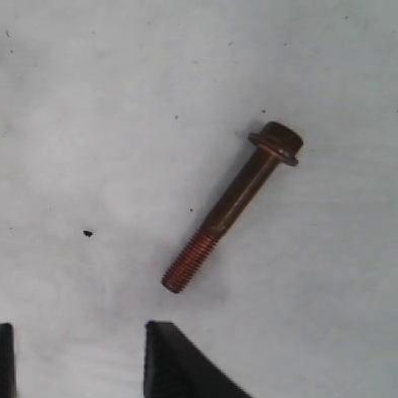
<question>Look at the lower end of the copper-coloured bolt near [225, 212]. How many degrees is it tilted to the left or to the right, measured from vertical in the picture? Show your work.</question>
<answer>Ends: lower [169, 290]; upper [287, 127]
Result: Left by 36 deg.</answer>
